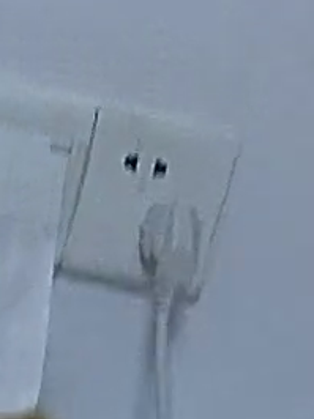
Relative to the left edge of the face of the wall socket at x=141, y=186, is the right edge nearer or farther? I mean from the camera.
Farther.
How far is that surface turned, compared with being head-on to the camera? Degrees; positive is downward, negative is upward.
17
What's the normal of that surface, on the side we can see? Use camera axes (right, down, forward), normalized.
(0.37, 0.30, -0.88)
